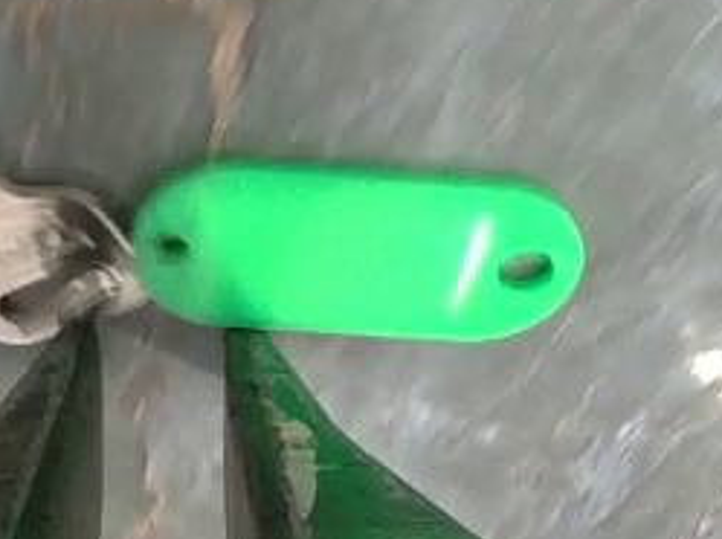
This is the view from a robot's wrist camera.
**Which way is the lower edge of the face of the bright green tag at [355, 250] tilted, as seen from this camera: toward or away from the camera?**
away

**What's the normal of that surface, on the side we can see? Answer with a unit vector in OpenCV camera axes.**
[0.08, 0.67, -0.74]

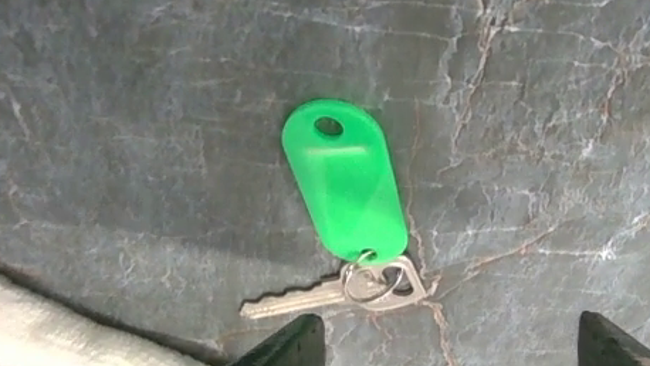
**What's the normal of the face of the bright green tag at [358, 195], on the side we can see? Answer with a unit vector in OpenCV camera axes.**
[-0.06, 0.66, -0.74]

